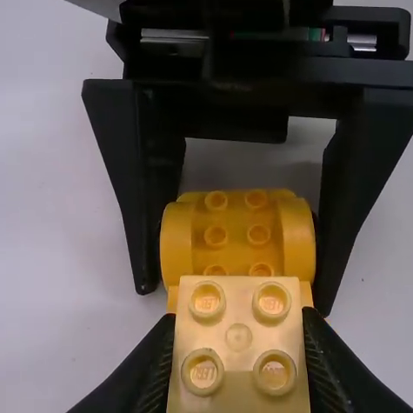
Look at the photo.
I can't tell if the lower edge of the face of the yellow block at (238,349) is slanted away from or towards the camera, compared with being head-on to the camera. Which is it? Towards
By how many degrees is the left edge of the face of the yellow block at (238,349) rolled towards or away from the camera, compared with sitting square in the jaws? Away by 1 degree
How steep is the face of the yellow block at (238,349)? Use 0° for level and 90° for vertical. 1 degree
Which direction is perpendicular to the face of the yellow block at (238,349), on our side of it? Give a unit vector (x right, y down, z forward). [-0.10, -0.54, -0.84]
